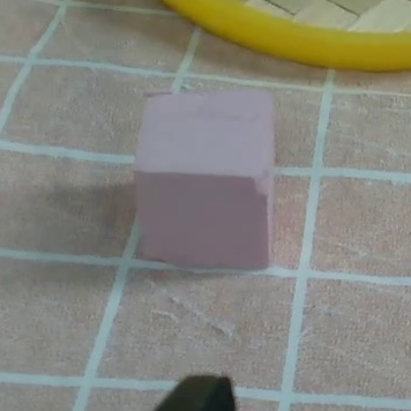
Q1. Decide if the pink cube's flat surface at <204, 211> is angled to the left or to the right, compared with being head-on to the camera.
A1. left

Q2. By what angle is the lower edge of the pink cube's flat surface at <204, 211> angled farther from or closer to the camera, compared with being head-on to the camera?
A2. 46° farther

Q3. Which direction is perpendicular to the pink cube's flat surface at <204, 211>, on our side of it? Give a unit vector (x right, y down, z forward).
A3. [-0.15, 0.70, -0.70]

